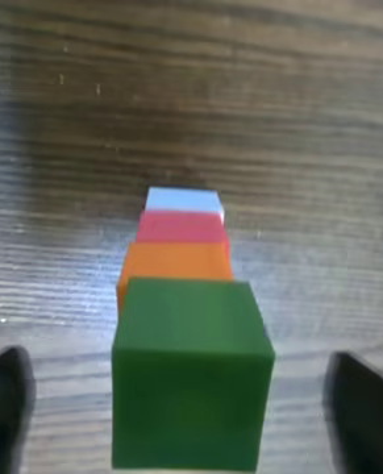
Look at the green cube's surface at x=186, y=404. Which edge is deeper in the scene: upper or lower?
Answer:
Lower.
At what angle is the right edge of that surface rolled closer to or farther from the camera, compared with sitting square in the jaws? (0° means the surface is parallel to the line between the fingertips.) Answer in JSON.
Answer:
{"direction": "none", "degrees": 0}
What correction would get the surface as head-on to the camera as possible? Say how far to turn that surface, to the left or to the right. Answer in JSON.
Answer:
{"turn": "none", "degrees": 0}
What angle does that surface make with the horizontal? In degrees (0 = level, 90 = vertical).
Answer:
2 degrees.
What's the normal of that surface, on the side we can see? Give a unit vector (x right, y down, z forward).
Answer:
[0.02, 0.30, -0.95]
